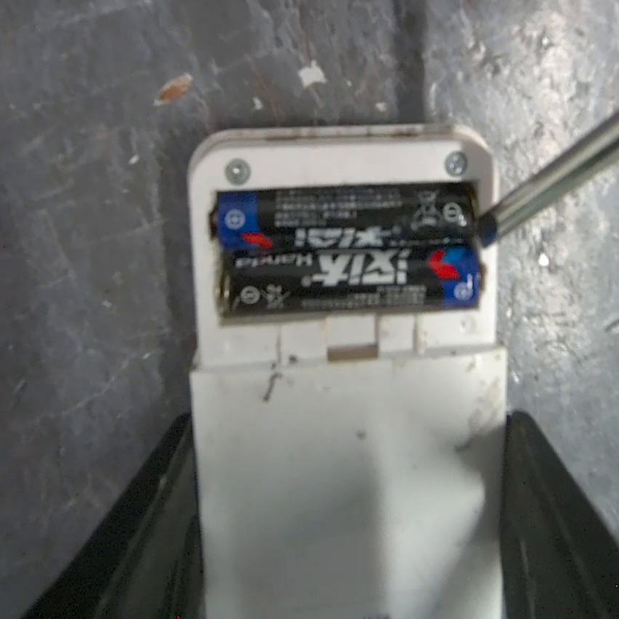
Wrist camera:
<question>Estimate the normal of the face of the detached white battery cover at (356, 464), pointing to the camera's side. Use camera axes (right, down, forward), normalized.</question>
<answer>[0.01, 0.34, -0.94]</answer>
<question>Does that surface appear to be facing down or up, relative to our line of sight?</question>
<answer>down</answer>
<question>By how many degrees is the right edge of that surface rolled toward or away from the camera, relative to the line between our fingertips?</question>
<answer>away by 5 deg</answer>
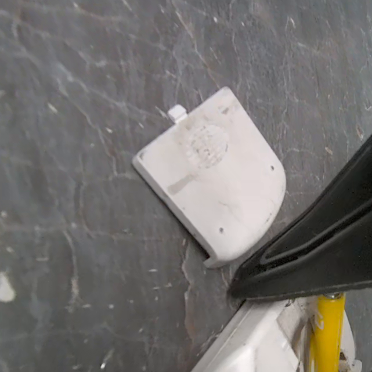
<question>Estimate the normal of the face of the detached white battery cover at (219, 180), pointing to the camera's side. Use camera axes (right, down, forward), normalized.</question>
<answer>[0.51, -0.36, -0.78]</answer>
